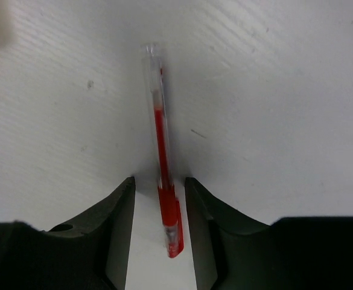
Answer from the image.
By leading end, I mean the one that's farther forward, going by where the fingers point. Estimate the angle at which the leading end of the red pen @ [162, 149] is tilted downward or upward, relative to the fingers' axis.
69° upward

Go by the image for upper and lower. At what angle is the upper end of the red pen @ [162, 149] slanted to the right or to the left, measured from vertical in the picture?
7° to the left

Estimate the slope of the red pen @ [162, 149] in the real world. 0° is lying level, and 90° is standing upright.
3°

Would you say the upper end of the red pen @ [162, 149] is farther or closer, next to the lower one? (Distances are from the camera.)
Closer

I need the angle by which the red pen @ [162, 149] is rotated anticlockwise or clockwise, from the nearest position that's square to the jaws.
6° anticlockwise

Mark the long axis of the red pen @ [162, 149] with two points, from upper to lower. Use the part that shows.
[149, 43] and [176, 257]

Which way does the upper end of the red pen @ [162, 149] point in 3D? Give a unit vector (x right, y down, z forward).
(-0.08, -0.89, -0.46)

